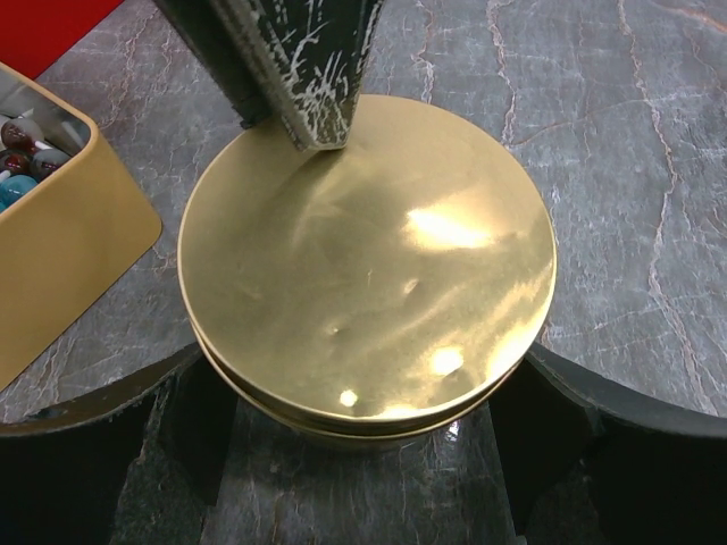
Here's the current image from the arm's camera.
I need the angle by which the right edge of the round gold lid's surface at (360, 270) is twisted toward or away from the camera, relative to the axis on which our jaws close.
1° away.

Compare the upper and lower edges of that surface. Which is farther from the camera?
Upper.

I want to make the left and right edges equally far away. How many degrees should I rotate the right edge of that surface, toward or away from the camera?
0°.

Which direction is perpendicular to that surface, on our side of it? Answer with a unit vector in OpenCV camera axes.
x=0.00, y=-0.44, z=-0.90

